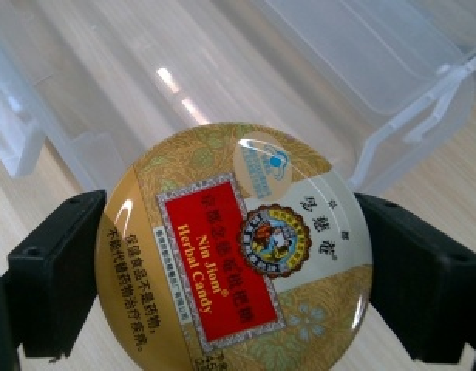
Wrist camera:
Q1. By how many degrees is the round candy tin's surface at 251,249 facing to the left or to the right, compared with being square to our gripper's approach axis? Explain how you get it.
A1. Normal (right, down, forward): (0.11, -0.16, -0.98)
Fingers: (-0.13, -0.31, 0.94)
Result: left by 2°

